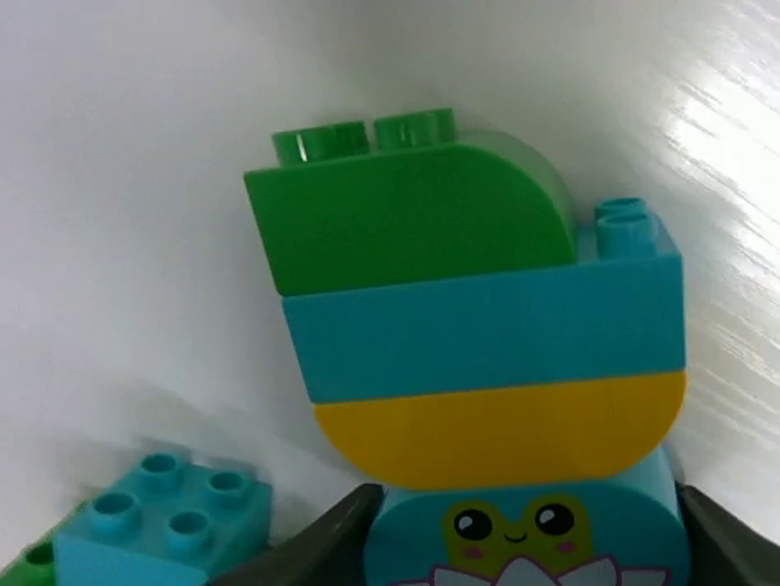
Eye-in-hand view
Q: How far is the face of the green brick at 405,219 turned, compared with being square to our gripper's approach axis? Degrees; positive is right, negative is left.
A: -2
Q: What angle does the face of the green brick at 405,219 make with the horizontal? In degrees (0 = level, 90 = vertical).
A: 3 deg
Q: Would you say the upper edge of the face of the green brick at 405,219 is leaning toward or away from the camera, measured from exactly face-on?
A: toward the camera
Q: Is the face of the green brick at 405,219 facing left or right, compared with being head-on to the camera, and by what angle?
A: 12 deg left
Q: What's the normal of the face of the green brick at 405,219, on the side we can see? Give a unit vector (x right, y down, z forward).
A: [-0.23, 0.27, -0.94]
